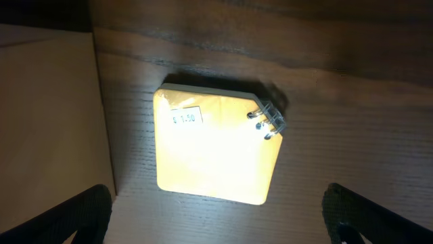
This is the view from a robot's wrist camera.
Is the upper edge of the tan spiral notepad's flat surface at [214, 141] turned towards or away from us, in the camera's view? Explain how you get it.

Normal (right, down, forward): [-0.11, 0.46, -0.88]
Result: Towards us

